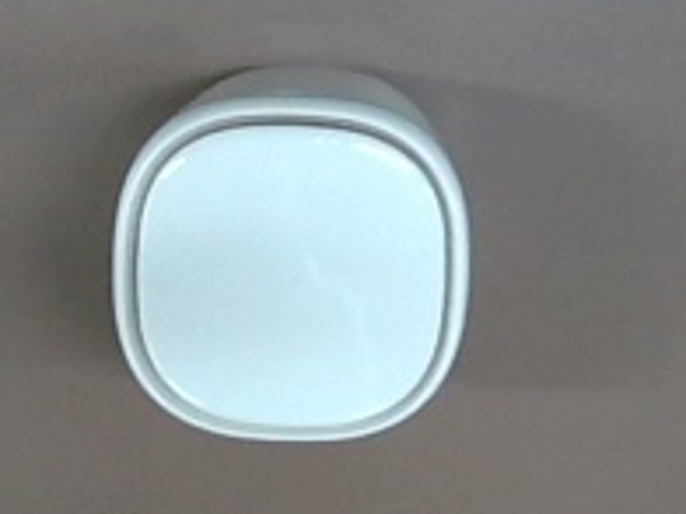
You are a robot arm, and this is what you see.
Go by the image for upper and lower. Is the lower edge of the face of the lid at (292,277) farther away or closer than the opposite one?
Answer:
Farther away.
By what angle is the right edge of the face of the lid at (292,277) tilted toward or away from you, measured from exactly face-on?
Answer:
Toward by 5°.
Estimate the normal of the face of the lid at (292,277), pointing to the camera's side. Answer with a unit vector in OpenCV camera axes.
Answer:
(-0.05, 0.28, -0.96)
